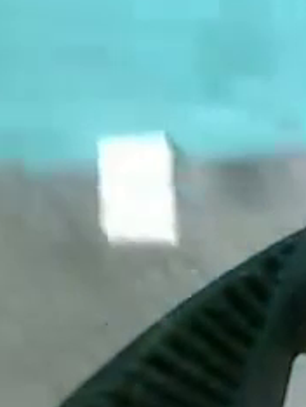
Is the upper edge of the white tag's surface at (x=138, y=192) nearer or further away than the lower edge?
nearer
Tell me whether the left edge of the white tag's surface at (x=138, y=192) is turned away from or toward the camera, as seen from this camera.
away from the camera
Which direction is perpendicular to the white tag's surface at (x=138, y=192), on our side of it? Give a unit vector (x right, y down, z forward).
x=-0.25, y=0.59, z=-0.77
